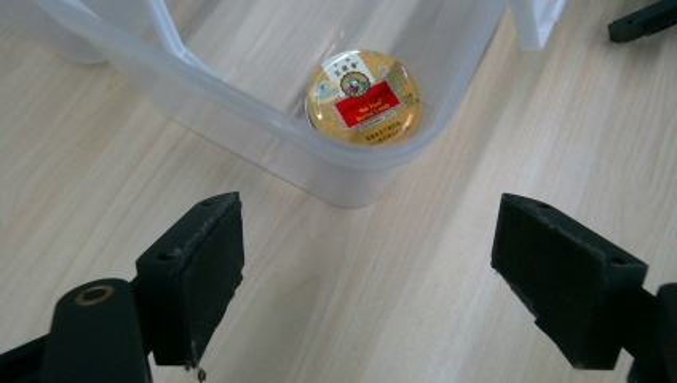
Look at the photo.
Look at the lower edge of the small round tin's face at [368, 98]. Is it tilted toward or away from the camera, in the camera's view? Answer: Toward the camera
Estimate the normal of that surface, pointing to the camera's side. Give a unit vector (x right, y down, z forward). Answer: [0.05, -0.24, -0.97]
